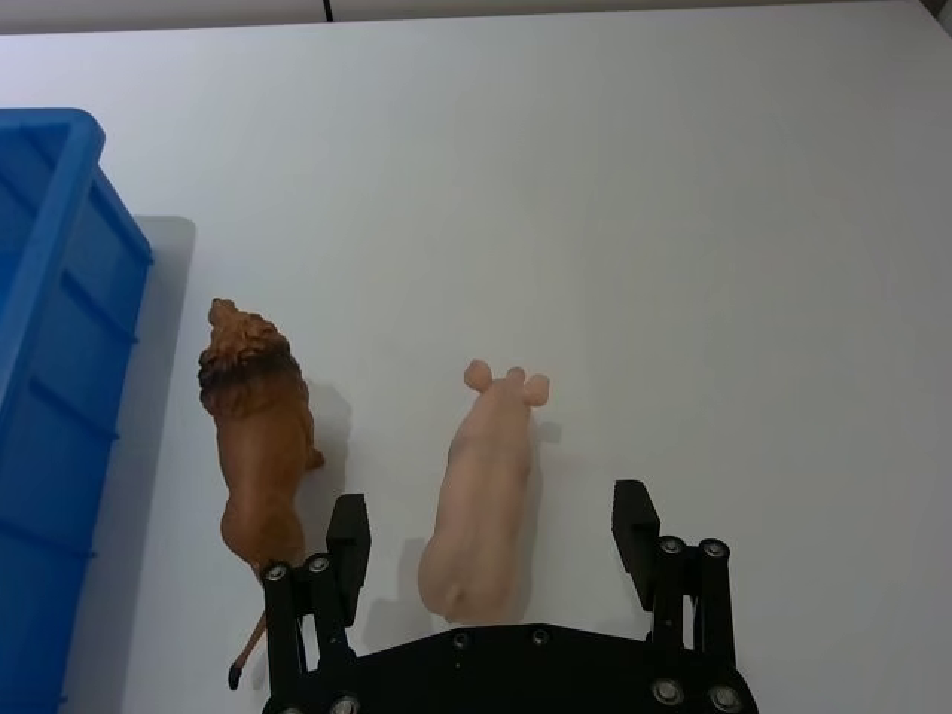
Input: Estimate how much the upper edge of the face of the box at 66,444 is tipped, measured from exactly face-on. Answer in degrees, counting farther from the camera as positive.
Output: 6
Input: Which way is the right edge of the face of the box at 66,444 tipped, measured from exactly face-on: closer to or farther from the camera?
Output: Farther from the camera.
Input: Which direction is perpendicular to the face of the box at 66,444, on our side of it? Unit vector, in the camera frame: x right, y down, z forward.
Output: (0.99, -0.07, 0.12)
